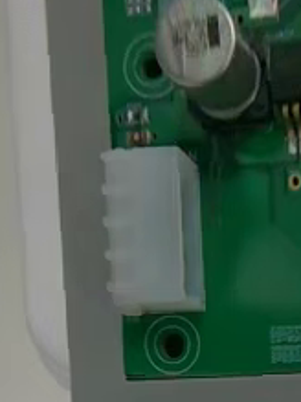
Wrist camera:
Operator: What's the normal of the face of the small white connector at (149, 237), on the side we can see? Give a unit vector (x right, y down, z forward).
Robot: [-0.34, -0.16, -0.93]
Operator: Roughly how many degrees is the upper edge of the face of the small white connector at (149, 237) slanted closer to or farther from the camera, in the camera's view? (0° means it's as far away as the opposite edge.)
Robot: 7 degrees farther from the camera
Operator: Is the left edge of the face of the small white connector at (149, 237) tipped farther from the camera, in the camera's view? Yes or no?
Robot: Yes
